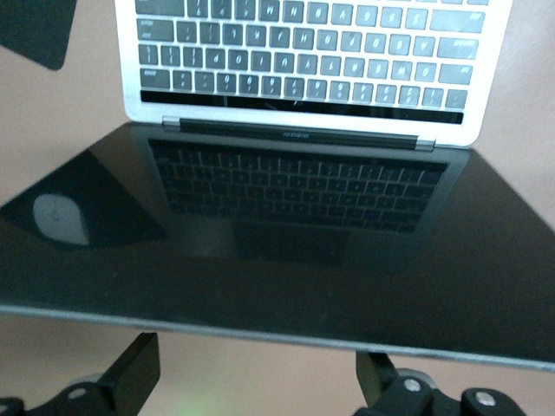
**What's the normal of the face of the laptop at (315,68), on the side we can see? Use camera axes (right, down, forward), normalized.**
(-0.08, 0.32, -0.94)

